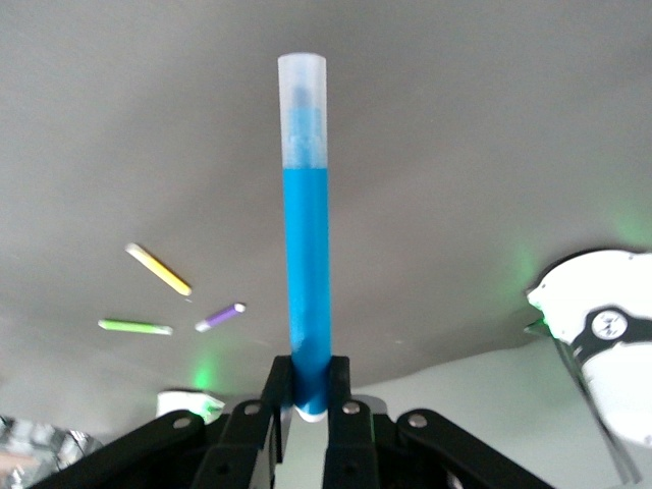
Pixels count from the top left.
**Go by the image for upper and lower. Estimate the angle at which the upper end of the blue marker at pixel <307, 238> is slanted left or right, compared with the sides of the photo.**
3° left.

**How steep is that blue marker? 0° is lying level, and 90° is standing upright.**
36°.

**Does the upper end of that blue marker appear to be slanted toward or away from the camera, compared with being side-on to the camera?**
Toward.

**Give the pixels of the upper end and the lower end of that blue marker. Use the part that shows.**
<298, 53> and <317, 421>

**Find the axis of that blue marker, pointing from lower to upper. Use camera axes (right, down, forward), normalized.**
(-0.04, -0.97, -0.24)

